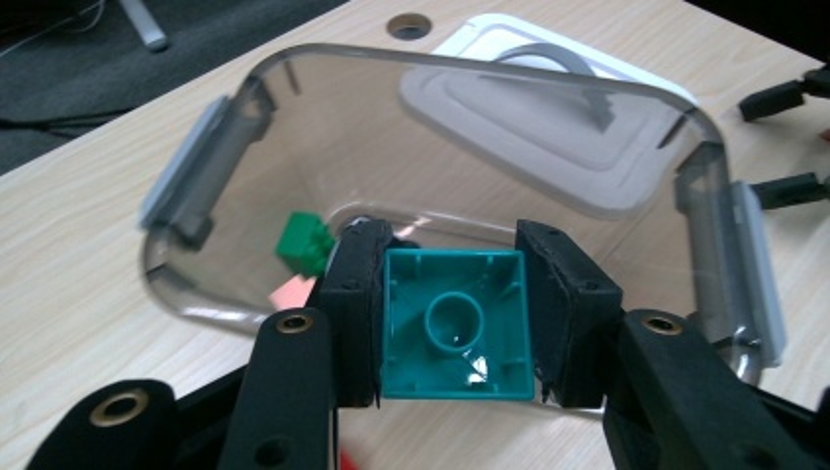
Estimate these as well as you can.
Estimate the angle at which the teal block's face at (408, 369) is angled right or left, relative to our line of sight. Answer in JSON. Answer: {"direction": "none", "degrees": 0}
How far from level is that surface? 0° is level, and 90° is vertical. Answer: 10°.
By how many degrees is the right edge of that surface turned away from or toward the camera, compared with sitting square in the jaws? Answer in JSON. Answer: {"direction": "away", "degrees": 1}
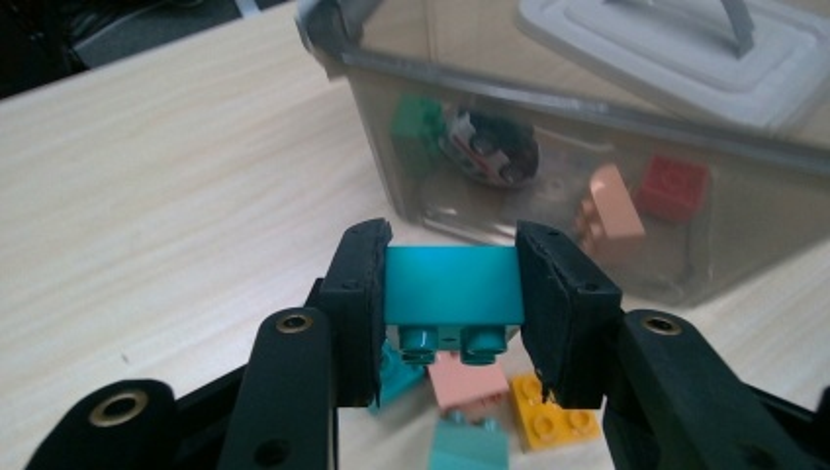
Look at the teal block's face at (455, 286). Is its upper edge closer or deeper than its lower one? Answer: Deeper.
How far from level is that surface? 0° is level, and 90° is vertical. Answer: 8°.
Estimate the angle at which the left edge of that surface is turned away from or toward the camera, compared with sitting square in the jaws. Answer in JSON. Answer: {"direction": "toward", "degrees": 3}
